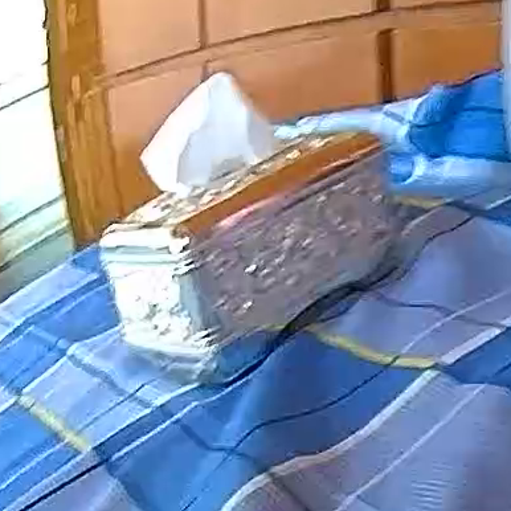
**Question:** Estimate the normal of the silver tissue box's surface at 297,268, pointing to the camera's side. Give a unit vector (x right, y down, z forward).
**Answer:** (0.58, 0.08, -0.81)

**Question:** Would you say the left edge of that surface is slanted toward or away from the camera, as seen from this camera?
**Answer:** Toward.

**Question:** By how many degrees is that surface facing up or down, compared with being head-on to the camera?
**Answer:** 7° down.

